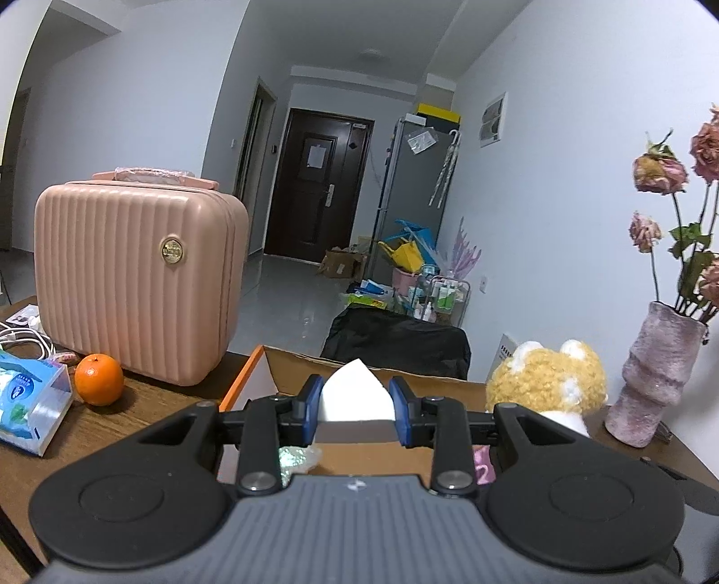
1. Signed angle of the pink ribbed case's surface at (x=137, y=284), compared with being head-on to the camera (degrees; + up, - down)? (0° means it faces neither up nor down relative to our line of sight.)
-18
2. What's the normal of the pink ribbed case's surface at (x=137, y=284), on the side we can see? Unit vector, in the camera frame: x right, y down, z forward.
(0.05, 0.27, -0.96)
